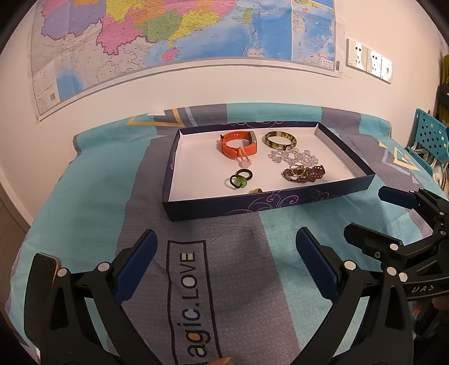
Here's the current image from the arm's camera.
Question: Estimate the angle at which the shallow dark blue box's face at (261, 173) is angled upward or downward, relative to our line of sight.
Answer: 51 deg upward

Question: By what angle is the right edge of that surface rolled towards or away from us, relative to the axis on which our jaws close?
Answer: 2 deg towards us

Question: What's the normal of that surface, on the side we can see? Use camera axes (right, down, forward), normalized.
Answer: [-0.04, -0.74, -0.68]

